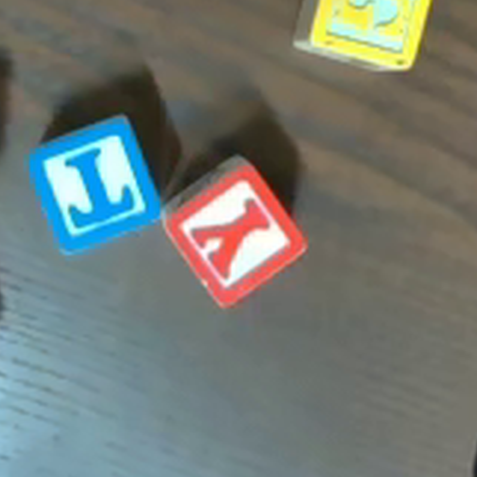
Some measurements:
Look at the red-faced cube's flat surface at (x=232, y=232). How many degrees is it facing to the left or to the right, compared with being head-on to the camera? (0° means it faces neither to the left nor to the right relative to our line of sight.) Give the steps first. Normal (right, down, forward): [0.13, 0.17, -0.98]
Result: To the right by 7 degrees.
